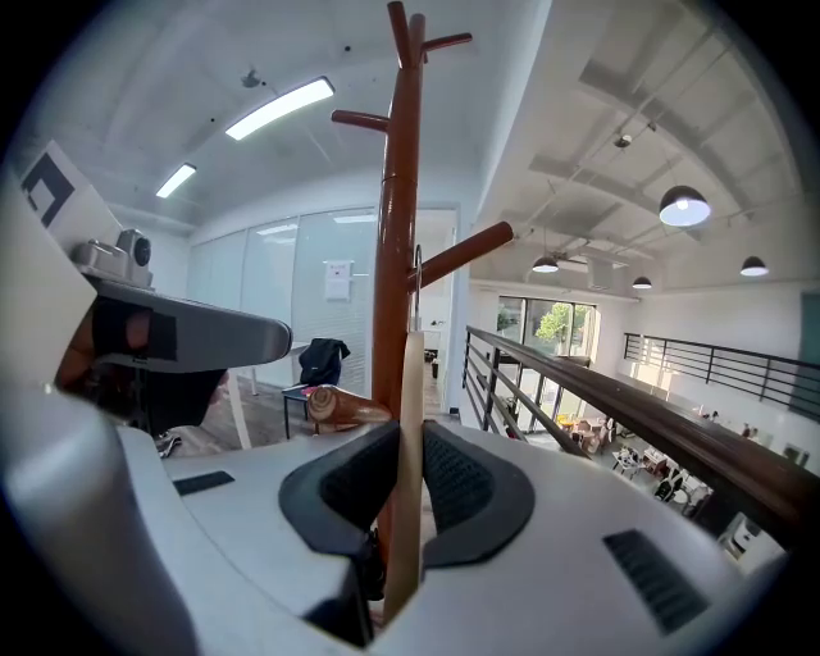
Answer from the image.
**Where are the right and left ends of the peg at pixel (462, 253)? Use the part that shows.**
(512, 229) and (417, 278)

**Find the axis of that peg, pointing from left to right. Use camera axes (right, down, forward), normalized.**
[0.86, -0.45, -0.23]

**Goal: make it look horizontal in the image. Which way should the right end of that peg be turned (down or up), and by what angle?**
Turn it down by 28 degrees.

